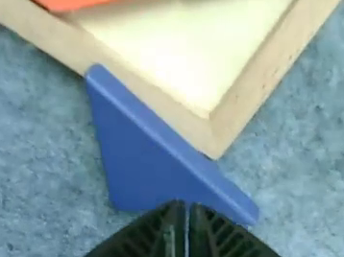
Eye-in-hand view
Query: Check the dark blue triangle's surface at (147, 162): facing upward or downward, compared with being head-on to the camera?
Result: Down
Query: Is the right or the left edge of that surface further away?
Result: Left
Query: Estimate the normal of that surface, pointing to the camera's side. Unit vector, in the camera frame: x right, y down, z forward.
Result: [-0.24, 0.52, -0.82]
